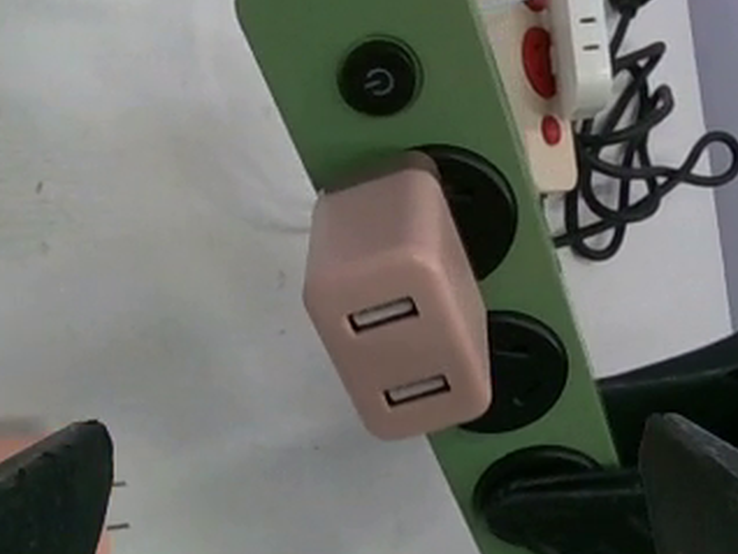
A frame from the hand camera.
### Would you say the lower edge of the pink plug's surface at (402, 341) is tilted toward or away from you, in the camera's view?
Away.

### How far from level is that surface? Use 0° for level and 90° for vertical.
56°.

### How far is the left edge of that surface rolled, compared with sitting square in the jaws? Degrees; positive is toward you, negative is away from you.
3

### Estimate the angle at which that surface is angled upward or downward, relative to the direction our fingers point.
19° up.

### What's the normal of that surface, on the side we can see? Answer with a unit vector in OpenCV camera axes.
x=0.01, y=0.48, z=-0.88

